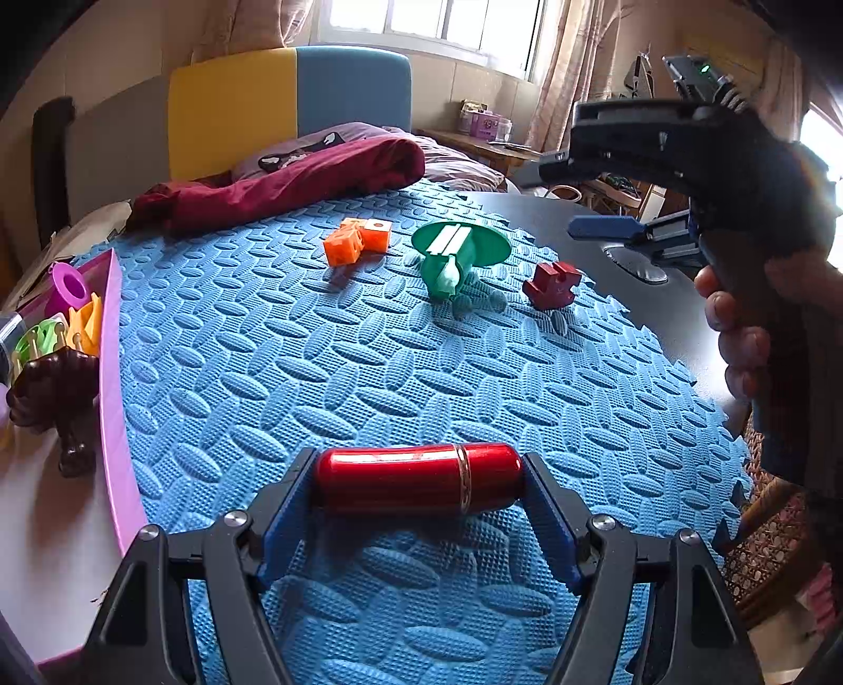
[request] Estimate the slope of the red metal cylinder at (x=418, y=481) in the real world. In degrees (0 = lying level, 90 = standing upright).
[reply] 5 degrees
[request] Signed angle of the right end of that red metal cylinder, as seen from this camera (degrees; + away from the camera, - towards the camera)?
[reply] 4
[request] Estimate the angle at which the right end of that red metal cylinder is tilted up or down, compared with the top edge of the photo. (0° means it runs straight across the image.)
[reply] 2 degrees up
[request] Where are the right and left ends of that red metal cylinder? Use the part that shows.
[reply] (x=522, y=474) and (x=315, y=481)
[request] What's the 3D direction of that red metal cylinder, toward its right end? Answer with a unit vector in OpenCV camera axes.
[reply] (1.00, -0.01, 0.08)
